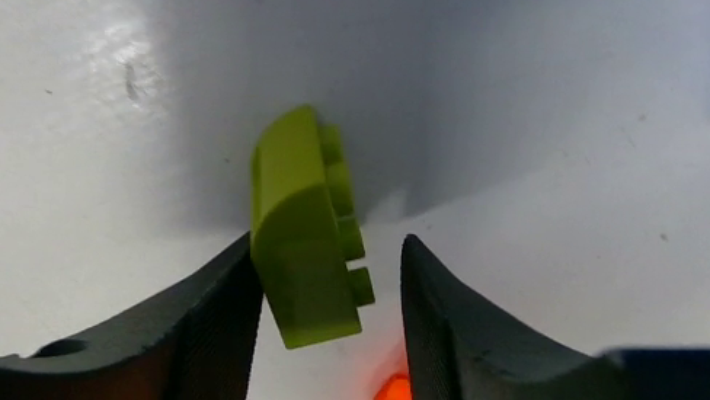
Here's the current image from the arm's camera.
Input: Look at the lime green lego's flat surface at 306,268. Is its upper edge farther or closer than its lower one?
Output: Closer.
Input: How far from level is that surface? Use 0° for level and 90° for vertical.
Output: 7°.
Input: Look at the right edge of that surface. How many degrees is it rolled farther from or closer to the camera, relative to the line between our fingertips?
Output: 7° farther from the camera.
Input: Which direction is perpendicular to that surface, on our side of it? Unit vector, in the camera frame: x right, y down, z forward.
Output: (0.11, 0.51, -0.85)
